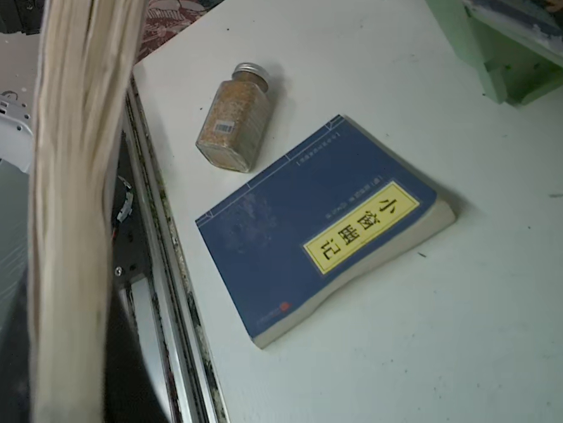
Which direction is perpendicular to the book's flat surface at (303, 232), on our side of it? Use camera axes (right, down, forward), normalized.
[-0.41, -0.47, -0.78]
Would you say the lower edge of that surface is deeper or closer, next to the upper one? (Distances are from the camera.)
closer
